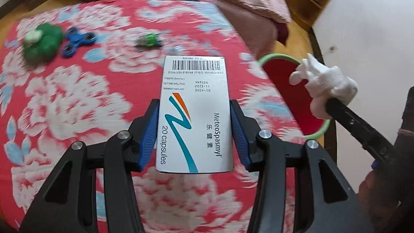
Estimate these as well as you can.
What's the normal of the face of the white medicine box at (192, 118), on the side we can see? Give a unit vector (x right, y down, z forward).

(0.10, -0.29, -0.95)

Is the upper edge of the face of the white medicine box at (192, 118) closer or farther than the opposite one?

Farther.

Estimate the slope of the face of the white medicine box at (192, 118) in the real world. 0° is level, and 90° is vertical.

14 degrees.

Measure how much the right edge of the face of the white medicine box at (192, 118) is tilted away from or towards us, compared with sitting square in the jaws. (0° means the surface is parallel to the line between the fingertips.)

Away by 2 degrees.

